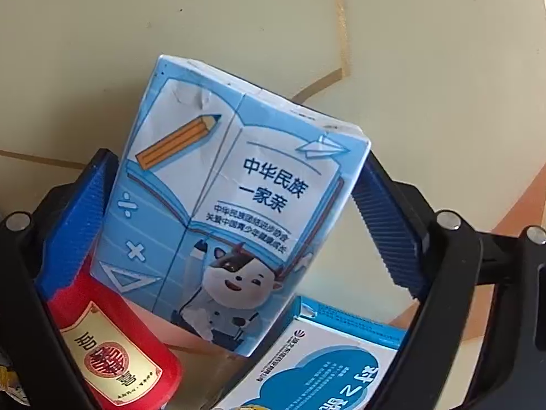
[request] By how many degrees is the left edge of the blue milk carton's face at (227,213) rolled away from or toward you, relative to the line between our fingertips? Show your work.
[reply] Normal (right, down, forward): (-0.08, 0.34, -0.94)
Line between the fingertips: (0.99, -0.02, 0.12)
Result: 11° away
